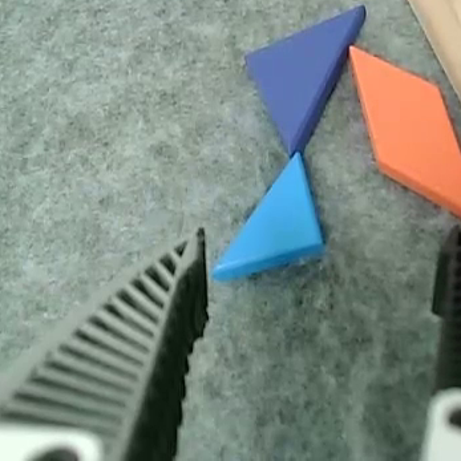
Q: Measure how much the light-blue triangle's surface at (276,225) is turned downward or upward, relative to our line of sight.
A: Up by 25°.
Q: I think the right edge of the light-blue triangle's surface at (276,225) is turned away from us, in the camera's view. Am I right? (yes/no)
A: No.
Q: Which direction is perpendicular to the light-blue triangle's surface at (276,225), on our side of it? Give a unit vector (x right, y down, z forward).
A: [-0.29, -0.41, -0.86]
